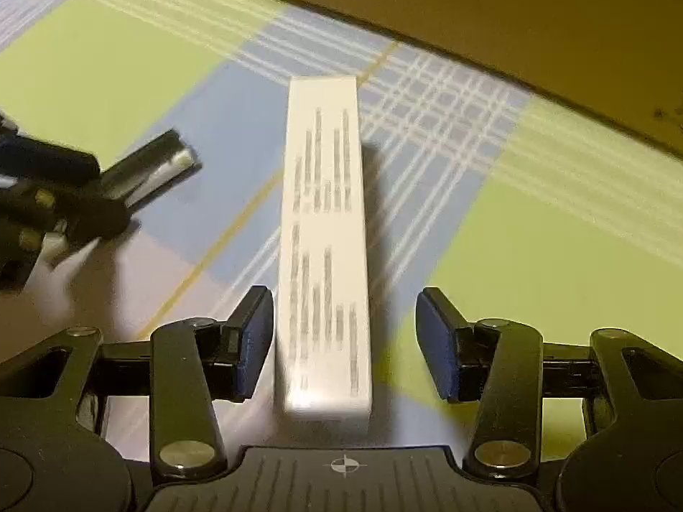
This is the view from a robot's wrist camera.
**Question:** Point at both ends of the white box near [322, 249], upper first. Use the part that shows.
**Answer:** [320, 75] and [326, 422]

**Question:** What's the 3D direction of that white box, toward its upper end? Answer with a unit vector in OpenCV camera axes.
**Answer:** [-0.03, -0.85, 0.52]

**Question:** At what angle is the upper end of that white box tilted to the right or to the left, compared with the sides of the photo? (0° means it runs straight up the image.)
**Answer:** to the left by 1 degree

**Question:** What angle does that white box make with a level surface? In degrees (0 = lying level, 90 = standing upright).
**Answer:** 5 degrees

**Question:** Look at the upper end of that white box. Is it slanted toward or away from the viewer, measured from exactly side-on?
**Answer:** away from the viewer

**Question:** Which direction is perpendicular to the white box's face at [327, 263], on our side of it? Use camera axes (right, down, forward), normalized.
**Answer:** [-0.06, -0.52, -0.86]

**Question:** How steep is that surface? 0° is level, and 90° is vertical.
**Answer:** 5 degrees

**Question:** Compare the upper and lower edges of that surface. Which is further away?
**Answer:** the upper edge

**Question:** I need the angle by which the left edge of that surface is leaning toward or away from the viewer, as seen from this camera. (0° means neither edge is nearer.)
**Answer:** away from the viewer by 5 degrees

